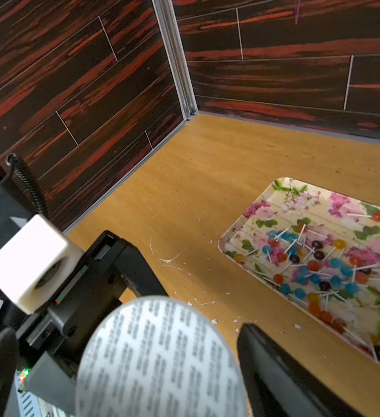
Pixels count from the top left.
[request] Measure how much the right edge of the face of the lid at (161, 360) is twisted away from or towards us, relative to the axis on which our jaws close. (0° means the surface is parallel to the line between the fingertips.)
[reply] towards by 5°
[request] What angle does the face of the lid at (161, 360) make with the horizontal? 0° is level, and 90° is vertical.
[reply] 23°
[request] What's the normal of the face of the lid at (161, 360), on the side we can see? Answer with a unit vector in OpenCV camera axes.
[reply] [0.14, -0.55, -0.83]
